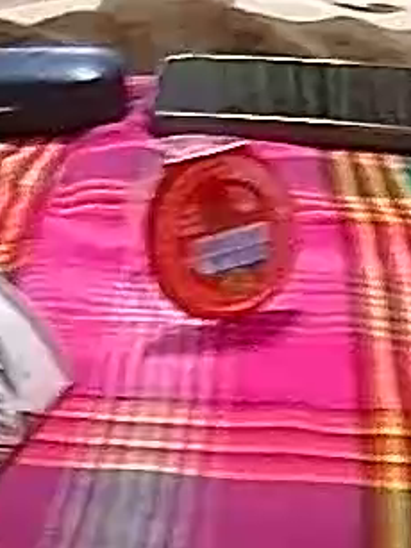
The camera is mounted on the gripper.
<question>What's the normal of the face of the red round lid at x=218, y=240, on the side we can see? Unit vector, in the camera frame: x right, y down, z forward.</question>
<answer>[0.43, 0.18, -0.88]</answer>
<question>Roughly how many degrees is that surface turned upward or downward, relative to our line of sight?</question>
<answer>9 deg downward.</answer>
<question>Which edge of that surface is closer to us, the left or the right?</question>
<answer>The left edge.</answer>
